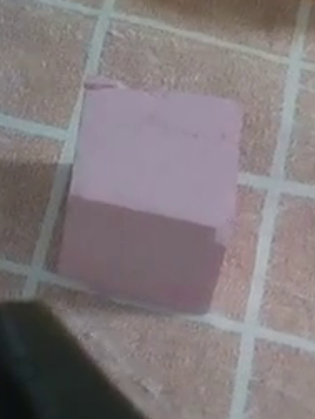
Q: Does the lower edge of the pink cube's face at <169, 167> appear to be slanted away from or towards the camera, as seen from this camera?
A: towards
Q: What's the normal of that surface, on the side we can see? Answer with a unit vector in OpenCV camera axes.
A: [0.14, -0.58, -0.80]
